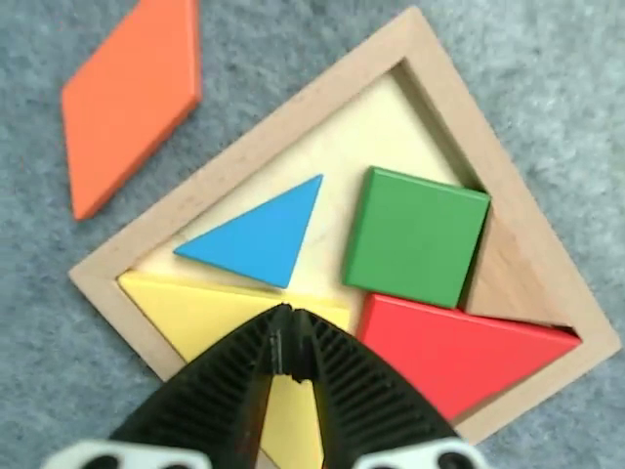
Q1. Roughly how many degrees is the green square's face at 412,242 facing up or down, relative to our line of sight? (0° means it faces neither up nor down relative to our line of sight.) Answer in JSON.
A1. {"direction": "down", "degrees": 12}

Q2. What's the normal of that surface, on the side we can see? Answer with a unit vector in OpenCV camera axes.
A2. x=0.03, y=0.19, z=-0.98

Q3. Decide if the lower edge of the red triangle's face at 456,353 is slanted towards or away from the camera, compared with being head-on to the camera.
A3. Away.

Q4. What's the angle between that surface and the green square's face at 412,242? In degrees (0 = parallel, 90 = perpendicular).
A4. 2 degrees.

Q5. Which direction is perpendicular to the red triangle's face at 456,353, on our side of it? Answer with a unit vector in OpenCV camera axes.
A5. x=0.04, y=0.23, z=-0.97

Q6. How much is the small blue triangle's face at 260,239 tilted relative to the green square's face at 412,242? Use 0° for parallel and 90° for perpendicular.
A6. 3 degrees.

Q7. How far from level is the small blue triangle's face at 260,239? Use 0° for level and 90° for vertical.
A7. 4 degrees.

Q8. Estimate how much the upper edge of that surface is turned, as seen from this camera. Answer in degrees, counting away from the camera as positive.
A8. -9

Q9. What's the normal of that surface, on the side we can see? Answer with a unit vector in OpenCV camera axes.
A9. x=0.05, y=0.14, z=-0.99

